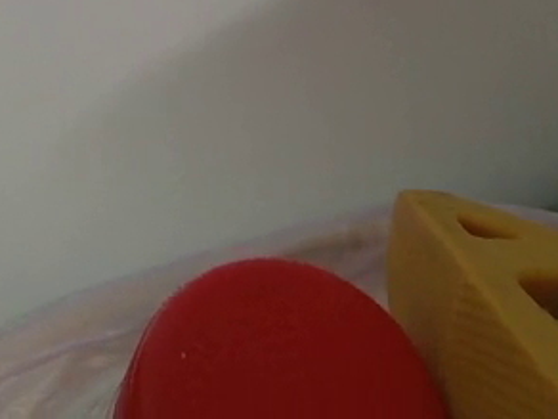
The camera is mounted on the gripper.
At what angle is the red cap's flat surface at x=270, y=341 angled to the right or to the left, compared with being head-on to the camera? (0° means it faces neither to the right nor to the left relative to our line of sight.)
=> right by 11°
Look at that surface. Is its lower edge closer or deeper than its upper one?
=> closer
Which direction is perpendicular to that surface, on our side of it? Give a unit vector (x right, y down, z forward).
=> (0.18, -0.62, -0.77)
